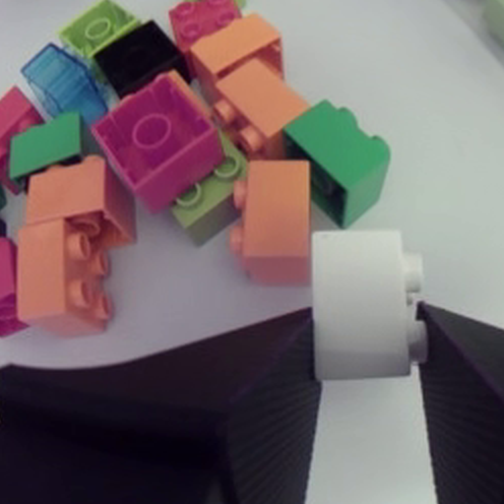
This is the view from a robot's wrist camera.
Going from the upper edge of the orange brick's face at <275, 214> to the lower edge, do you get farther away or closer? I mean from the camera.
closer
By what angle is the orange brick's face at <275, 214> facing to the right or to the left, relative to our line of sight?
left by 5 degrees
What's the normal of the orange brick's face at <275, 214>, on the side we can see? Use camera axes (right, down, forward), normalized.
[-0.13, -0.35, -0.93]
